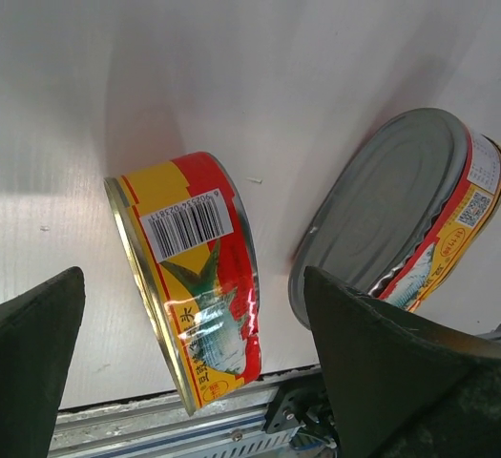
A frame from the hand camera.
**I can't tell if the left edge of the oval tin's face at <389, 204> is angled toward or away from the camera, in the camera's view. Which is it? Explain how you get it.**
Normal (right, down, forward): x=-0.78, y=-0.25, z=-0.58
Result: Away from the camera

